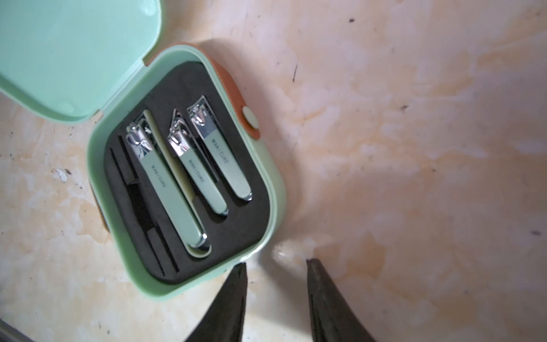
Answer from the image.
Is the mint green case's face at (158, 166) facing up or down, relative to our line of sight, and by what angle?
4° down
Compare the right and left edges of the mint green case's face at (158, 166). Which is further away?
the left edge
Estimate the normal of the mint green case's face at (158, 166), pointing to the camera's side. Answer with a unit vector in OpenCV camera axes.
[-0.26, 0.07, -0.96]
